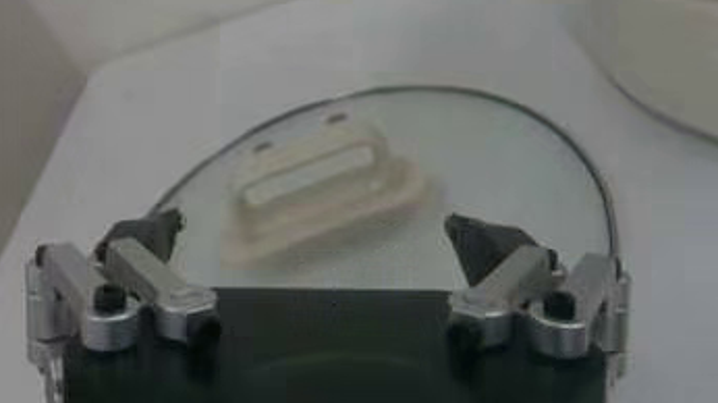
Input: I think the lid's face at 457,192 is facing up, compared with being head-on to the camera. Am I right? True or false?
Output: True.
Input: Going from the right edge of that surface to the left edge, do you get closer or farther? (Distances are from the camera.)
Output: Farther.
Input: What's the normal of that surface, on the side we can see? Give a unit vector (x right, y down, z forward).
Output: [-0.25, -0.71, -0.65]
